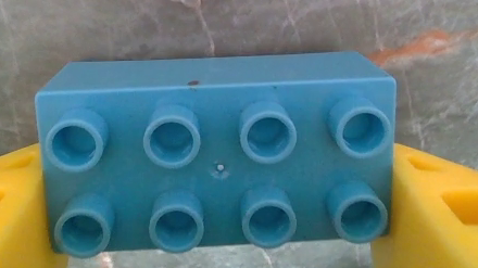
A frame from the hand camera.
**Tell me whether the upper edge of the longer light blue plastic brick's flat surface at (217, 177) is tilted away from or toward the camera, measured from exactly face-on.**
Toward.

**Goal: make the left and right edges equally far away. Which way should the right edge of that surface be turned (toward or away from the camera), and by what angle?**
Turn it toward the camera by 3°.

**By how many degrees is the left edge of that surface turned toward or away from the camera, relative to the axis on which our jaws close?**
Toward by 4°.

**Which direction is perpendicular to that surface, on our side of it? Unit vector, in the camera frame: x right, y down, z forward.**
x=0.09, y=0.37, z=-0.92

